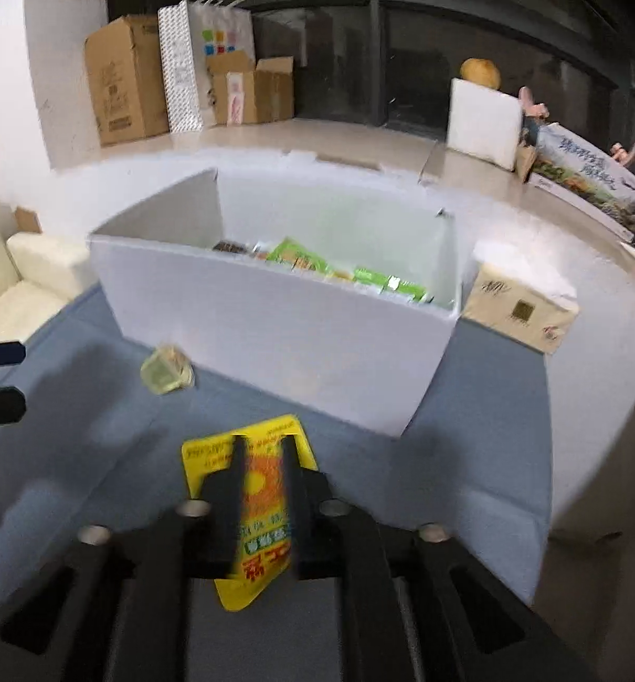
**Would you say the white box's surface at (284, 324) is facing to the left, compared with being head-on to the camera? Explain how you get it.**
Normal (right, down, forward): [-0.35, 0.64, -0.69]
Result: Yes

